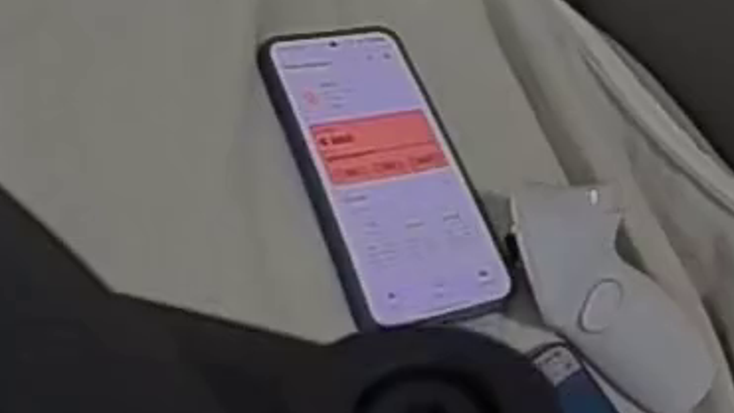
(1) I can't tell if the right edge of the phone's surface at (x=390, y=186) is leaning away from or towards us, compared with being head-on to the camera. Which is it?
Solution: away
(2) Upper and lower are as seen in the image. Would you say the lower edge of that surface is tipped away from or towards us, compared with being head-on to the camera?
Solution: towards
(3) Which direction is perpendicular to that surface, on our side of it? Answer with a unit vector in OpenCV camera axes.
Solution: x=0.41, y=-0.55, z=-0.73
